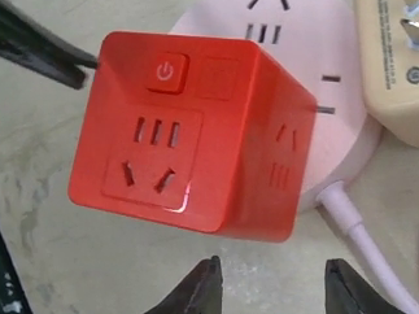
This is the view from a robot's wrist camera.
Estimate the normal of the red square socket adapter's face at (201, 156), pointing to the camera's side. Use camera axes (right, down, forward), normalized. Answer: (-0.46, -0.18, -0.87)
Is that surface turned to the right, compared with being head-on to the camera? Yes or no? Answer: no
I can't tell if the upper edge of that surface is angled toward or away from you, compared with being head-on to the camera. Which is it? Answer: away from me
